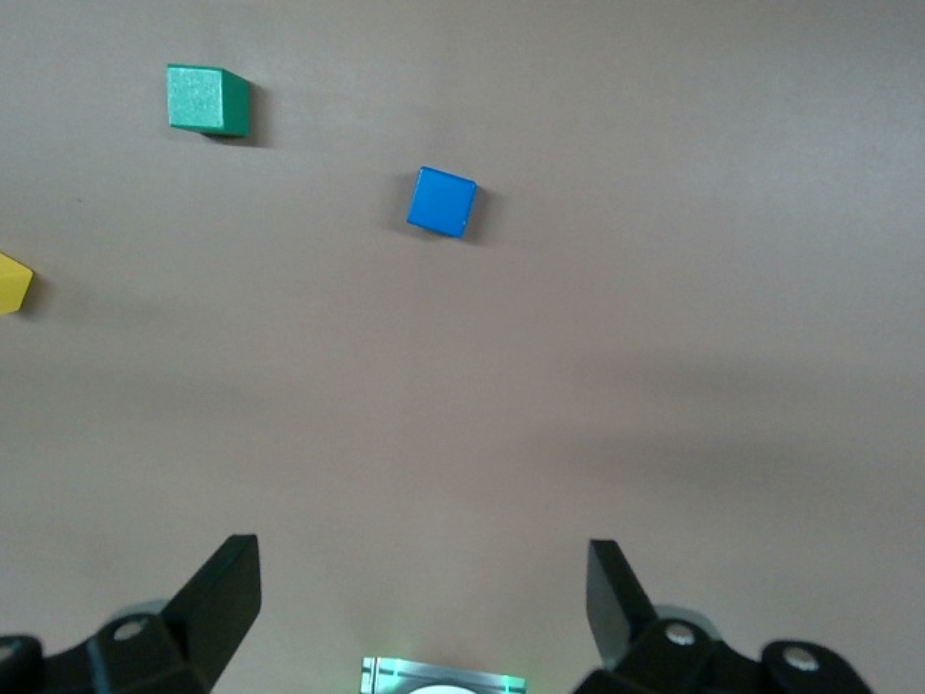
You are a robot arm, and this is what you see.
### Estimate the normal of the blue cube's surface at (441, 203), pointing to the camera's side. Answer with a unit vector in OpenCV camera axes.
[-0.07, 0.21, -0.98]

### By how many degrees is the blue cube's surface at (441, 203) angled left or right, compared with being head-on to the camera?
6° left.

